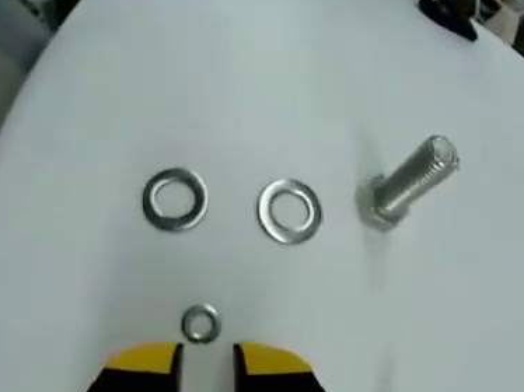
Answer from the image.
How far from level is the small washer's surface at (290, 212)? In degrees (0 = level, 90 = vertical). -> 1°.
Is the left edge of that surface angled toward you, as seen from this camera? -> Yes.
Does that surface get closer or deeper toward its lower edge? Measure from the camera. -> Closer.
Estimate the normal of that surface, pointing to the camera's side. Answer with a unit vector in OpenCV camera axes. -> (0.17, -0.39, -0.90)
